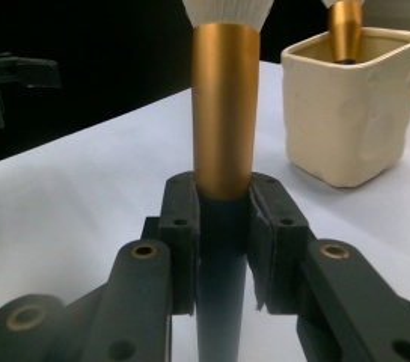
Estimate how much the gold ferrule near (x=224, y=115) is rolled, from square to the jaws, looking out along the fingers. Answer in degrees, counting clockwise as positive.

1

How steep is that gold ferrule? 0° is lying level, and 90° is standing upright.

64 degrees

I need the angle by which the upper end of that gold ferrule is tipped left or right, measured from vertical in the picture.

right by 3 degrees

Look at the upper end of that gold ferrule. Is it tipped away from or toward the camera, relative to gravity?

away from the camera

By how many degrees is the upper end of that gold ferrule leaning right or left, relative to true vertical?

right by 14 degrees

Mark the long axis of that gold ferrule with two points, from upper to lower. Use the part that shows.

(x=229, y=23) and (x=219, y=199)

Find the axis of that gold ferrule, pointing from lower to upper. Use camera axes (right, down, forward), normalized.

(0.04, -0.97, -0.24)

